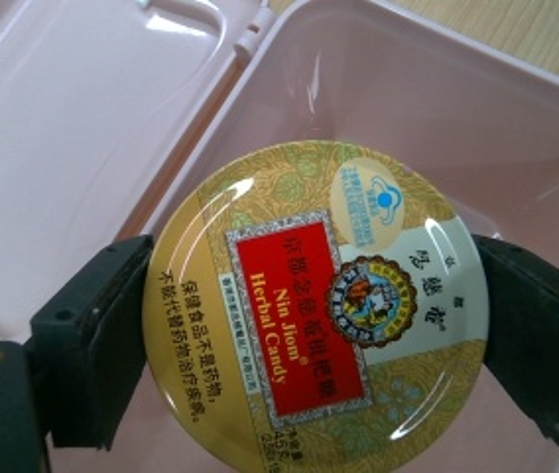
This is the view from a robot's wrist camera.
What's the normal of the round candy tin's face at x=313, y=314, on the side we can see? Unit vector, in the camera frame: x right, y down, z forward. x=0.03, y=-0.04, z=-1.00
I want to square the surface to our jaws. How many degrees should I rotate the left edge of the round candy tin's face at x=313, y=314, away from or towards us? 0°
